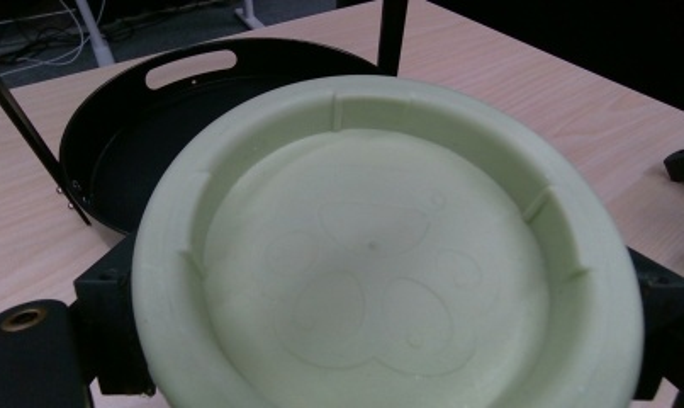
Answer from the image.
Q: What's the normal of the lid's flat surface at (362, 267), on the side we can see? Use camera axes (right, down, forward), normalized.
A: (0.07, -0.54, -0.84)
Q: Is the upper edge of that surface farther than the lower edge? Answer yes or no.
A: Yes.
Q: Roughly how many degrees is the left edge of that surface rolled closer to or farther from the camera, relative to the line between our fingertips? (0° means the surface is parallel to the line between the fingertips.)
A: 2 deg closer.
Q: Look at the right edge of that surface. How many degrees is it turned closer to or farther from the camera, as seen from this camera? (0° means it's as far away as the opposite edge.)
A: 7 deg farther.
